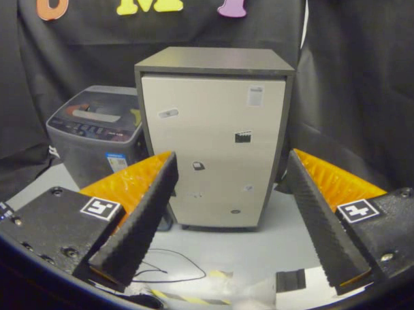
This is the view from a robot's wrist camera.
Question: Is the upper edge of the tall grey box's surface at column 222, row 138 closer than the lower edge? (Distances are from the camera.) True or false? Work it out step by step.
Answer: Normal (right, down, forward): x=-0.06, y=0.65, z=-0.76
Result: True.

